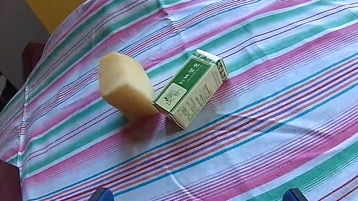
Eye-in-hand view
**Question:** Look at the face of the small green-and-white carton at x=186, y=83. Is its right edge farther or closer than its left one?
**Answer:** closer

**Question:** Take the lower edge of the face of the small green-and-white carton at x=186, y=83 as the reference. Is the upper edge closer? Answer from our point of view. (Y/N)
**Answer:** N

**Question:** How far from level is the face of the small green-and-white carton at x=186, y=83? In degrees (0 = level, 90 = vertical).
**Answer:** 1 degree

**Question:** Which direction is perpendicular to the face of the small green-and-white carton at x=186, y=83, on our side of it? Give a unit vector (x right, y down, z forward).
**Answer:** [-0.39, -0.51, -0.76]

